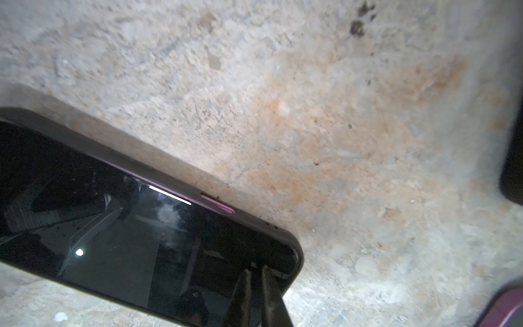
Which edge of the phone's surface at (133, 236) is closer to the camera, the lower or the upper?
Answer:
upper
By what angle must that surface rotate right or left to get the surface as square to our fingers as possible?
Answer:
0°
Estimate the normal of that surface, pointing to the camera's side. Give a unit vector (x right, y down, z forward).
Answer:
(0.06, 0.28, -0.96)
